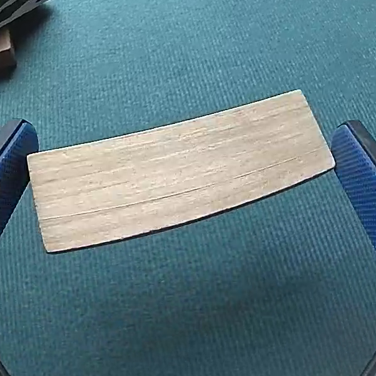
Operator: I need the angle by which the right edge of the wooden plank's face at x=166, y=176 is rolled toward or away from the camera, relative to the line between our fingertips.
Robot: Away by 3 degrees.
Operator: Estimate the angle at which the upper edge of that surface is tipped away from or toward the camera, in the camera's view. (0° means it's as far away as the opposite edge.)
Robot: Away by 16 degrees.
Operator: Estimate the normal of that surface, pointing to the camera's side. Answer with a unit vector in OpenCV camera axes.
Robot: (0.07, -0.25, -0.97)
